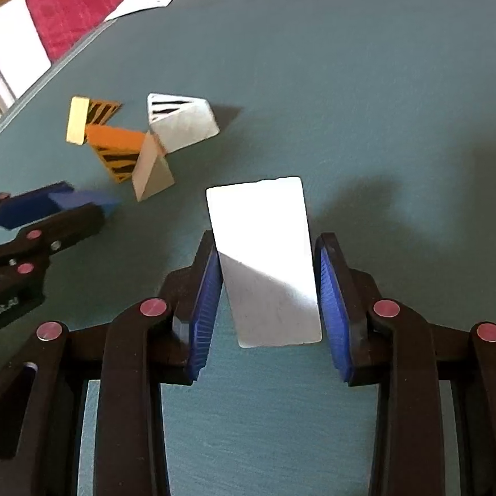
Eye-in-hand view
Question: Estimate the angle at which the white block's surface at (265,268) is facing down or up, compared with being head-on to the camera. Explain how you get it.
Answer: Normal (right, down, forward): [-0.14, 0.35, -0.93]
Result: 24° down.

